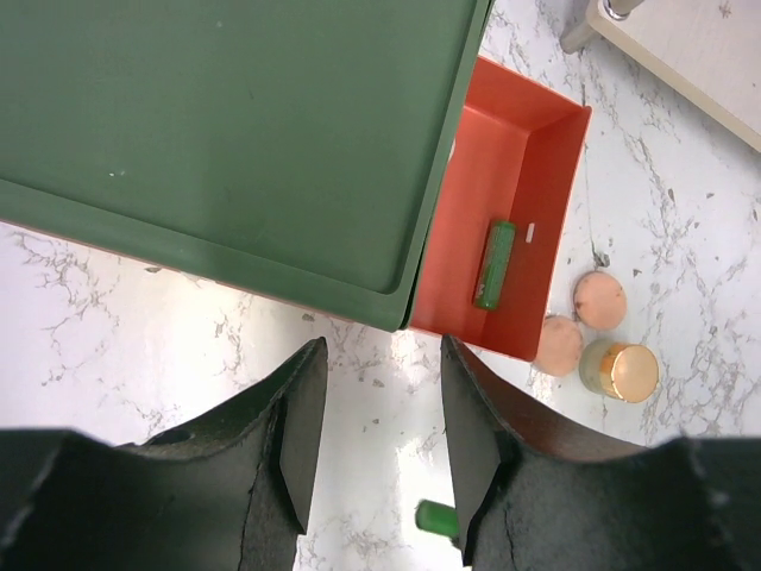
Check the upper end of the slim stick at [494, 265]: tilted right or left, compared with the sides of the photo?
Right
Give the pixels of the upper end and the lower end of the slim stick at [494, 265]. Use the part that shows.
[504, 220] and [484, 309]
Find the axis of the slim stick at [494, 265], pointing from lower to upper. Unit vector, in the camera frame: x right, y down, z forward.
x=0.24, y=-0.97, z=0.05
